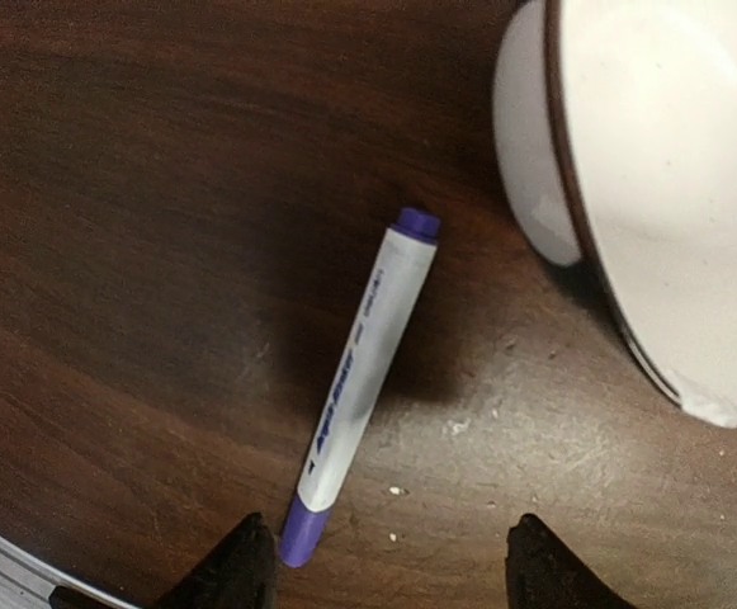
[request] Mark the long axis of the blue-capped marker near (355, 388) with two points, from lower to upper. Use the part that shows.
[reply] (289, 566) and (421, 211)
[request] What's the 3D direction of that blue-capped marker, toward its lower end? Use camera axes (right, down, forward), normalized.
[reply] [-0.33, 0.92, 0.20]
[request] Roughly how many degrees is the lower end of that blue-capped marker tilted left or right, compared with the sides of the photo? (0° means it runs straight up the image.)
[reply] Left by 20°
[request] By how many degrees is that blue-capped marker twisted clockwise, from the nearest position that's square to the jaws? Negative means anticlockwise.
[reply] 20
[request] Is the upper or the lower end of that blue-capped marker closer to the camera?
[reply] The upper end
